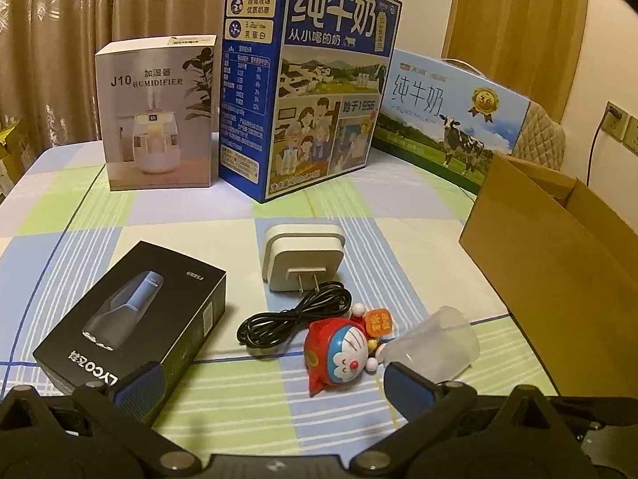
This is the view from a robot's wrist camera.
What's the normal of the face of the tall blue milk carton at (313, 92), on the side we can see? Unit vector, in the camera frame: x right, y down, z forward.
(0.73, 0.50, -0.47)
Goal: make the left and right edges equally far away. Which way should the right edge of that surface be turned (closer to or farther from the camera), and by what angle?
Turn it 49° closer to the camera.
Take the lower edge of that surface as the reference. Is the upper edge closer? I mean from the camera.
Yes.
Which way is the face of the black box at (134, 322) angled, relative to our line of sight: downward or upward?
Upward.
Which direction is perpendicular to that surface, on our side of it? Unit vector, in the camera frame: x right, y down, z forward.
(0.22, -0.77, -0.59)
